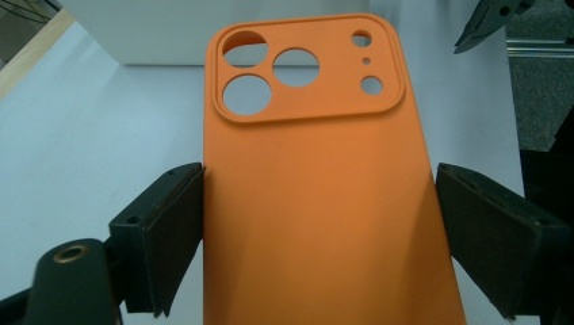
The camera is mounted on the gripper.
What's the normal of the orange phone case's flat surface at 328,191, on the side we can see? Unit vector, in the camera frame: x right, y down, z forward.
x=-0.02, y=-0.30, z=-0.95
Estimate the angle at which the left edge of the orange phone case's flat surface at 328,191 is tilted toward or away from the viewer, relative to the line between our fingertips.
1° away from the viewer
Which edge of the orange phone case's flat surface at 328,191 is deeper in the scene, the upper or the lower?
the upper edge
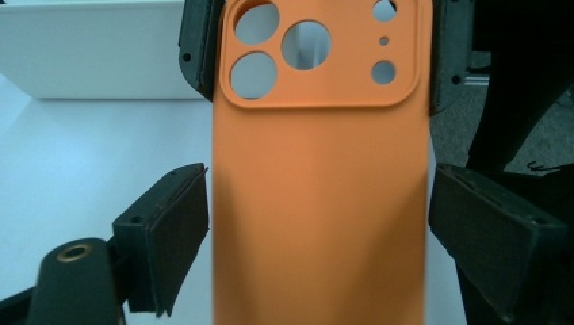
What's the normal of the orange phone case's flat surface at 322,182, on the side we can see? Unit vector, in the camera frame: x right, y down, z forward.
x=-0.13, y=0.04, z=-0.99
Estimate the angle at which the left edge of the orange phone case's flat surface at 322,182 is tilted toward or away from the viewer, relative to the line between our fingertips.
8° away from the viewer
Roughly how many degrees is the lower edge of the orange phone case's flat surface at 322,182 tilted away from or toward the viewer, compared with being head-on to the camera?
6° away from the viewer
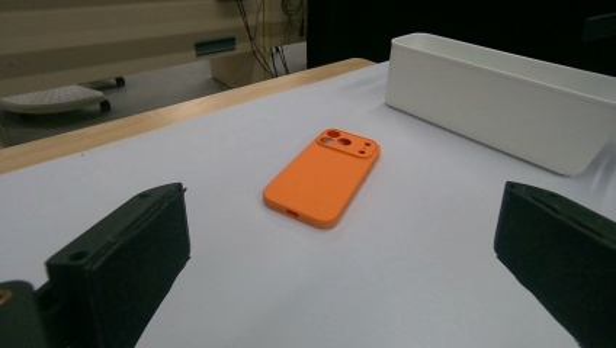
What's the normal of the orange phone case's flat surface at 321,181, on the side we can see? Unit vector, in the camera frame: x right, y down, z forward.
x=0.06, y=-0.79, z=-0.62
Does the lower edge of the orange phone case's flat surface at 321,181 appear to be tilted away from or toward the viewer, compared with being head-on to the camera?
toward the viewer
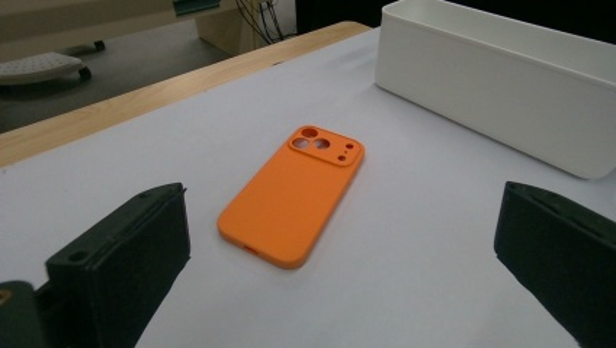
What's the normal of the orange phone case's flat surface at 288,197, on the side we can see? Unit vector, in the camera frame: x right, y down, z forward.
x=0.04, y=-0.70, z=-0.72
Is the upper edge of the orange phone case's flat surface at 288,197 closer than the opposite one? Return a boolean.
false
